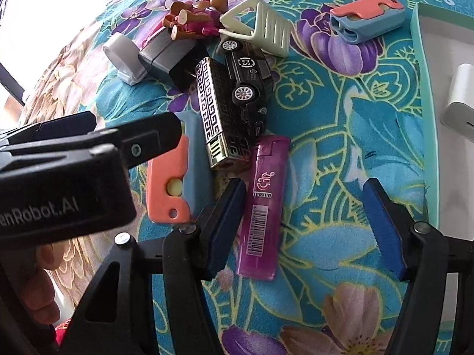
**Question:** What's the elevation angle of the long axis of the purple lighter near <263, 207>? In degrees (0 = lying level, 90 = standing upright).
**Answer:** 2 degrees.

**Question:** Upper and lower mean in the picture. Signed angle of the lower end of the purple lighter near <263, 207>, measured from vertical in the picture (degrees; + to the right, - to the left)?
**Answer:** -7

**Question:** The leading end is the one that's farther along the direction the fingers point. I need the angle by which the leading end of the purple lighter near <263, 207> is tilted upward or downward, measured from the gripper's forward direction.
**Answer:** Up by 45 degrees.

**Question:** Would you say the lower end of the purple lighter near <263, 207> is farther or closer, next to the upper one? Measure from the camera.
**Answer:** Closer.

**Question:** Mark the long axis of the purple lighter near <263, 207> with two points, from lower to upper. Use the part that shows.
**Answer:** <255, 279> and <273, 134>

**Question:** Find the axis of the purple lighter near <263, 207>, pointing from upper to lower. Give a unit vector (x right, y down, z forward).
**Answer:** (-0.19, 0.95, -0.25)

